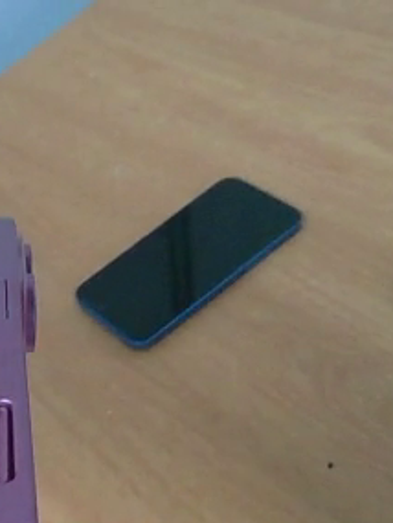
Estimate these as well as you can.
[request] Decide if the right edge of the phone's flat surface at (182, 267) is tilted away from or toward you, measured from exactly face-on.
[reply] Toward me
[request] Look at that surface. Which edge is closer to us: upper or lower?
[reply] The lower edge
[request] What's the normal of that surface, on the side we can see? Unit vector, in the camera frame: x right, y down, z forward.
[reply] [-0.09, -0.69, -0.72]
